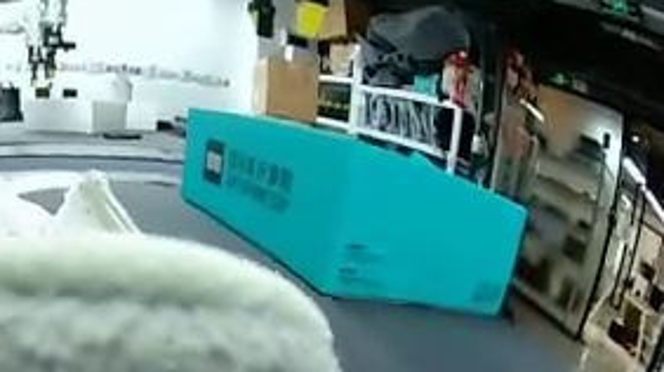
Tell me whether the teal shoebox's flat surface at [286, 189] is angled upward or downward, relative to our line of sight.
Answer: up
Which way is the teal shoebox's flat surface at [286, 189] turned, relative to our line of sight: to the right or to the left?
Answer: left
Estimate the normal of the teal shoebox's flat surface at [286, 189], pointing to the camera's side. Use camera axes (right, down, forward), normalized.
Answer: (-0.77, -0.12, -0.62)
